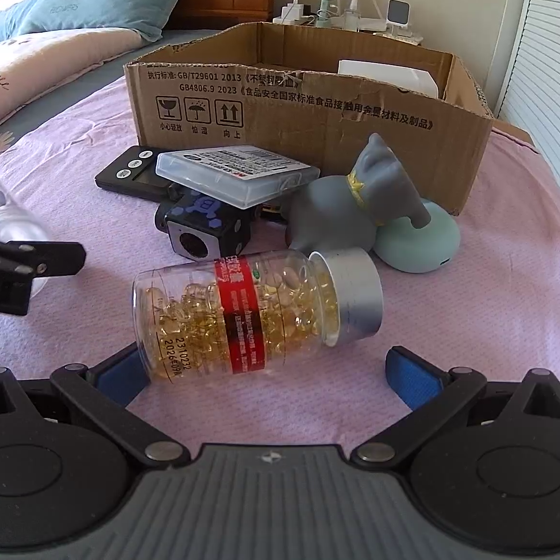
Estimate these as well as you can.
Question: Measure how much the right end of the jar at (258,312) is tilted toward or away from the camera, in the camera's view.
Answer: Away from the camera by 9 degrees

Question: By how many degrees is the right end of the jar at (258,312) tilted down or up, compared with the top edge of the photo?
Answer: Up by 10 degrees

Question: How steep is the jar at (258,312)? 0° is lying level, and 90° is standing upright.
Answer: 1 degree

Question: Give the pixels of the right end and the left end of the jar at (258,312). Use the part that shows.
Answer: (381,288) and (135,333)

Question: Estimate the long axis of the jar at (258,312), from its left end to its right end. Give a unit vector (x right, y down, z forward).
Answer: [0.96, -0.17, 0.22]

